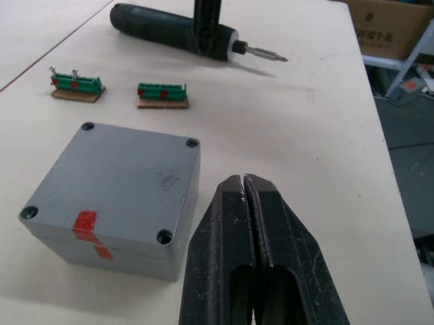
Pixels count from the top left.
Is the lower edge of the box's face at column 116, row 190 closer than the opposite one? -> yes
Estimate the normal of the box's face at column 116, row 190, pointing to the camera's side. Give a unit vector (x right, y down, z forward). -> x=0.06, y=-0.65, z=-0.76
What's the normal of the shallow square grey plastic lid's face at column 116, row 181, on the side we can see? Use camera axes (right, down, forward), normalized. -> x=0.06, y=-0.65, z=-0.76
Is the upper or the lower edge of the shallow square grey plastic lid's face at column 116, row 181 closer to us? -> lower
